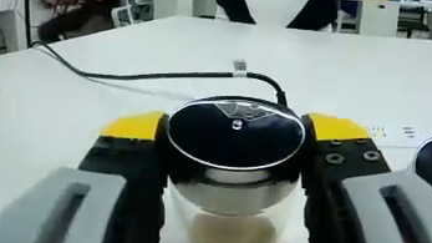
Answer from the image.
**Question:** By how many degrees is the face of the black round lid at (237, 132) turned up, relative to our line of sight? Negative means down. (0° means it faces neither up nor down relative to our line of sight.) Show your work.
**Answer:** Normal (right, down, forward): [0.02, -0.79, -0.61]
Result: 50

